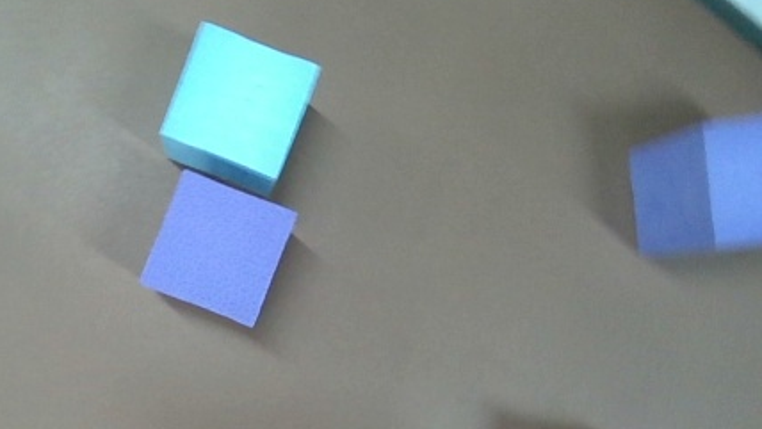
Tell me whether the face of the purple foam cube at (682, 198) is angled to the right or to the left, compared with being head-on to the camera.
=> Left.
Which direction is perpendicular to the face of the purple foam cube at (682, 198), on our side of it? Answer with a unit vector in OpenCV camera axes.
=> (-0.95, 0.13, -0.27)
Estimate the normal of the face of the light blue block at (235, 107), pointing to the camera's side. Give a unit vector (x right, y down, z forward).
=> (0.27, -0.06, -0.96)
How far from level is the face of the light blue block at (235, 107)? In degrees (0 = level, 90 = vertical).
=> 3 deg.
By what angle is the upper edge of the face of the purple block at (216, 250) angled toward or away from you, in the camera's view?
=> 4 deg away.
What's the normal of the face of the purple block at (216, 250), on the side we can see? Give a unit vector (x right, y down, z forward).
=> (0.22, -0.12, -0.97)
